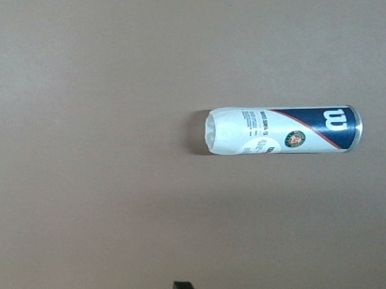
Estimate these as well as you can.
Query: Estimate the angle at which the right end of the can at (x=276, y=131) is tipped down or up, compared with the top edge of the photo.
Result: up by 2 degrees
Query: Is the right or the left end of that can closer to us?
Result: left
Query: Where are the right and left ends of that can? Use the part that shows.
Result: (x=361, y=129) and (x=205, y=133)
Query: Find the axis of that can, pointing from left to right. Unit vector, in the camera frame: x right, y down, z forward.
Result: [0.98, -0.02, 0.21]
